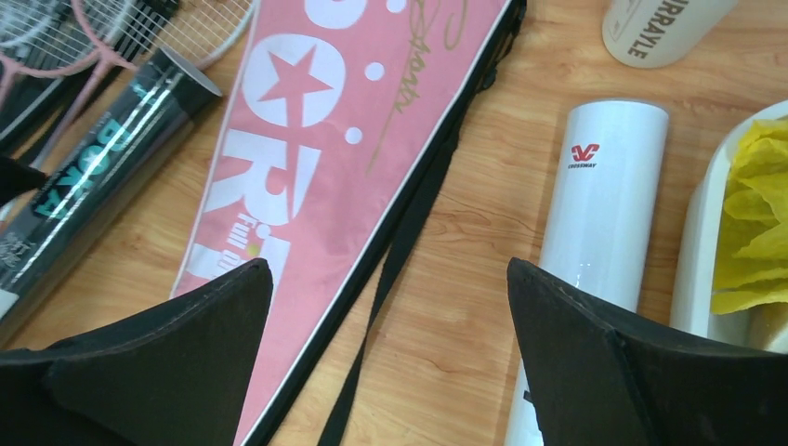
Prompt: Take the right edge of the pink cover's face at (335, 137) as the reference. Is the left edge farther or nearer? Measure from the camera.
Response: farther

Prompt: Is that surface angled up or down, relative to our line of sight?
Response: up

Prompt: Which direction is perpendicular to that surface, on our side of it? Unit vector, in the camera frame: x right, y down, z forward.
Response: x=-0.22, y=-0.11, z=-0.97

